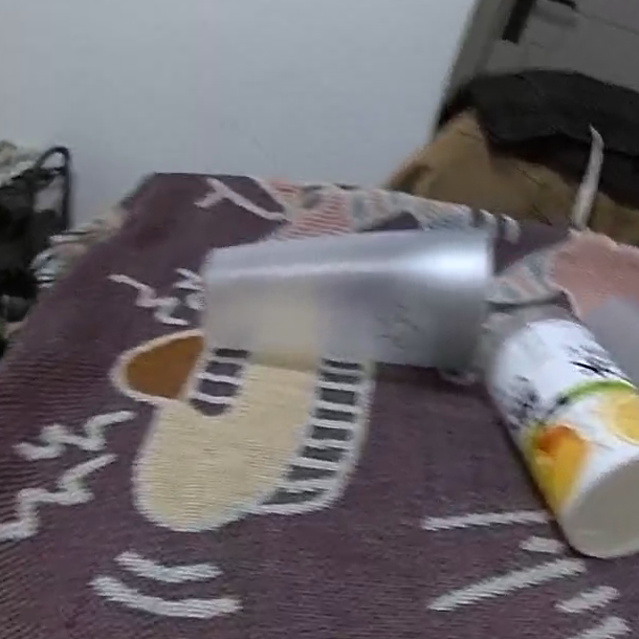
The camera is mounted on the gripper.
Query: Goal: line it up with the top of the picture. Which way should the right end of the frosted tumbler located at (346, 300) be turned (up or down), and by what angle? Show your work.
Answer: Ends: right (491, 303); left (203, 306)
Result: turn it 1 degree down
